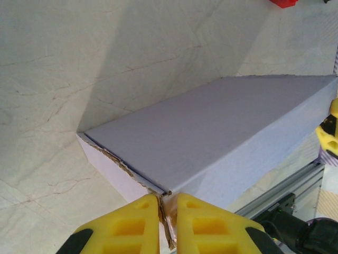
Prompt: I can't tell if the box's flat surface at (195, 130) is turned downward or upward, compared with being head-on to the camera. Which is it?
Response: up

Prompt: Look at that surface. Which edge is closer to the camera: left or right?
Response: right

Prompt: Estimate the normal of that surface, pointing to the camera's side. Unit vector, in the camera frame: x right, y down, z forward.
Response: [-0.19, -0.91, -0.38]

